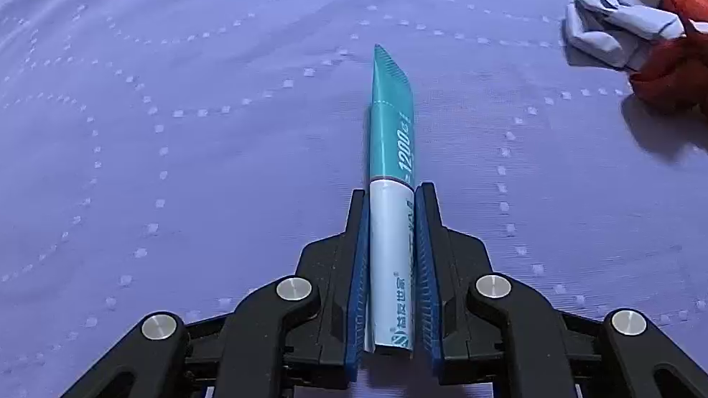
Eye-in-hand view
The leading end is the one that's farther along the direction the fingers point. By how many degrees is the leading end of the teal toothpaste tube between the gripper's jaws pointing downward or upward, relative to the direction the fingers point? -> upward by 30 deg
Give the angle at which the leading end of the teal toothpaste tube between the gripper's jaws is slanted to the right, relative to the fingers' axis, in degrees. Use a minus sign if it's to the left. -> 1
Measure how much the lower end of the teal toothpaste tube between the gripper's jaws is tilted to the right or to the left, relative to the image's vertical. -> 0 deg
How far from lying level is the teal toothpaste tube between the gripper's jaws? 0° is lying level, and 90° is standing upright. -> 5 deg
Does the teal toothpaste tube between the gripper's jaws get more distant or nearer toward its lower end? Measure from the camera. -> nearer
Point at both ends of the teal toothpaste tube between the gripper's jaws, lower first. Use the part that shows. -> (390, 353) and (392, 46)
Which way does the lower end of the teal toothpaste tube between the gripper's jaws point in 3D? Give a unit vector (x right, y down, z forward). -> (-0.06, 0.86, -0.51)
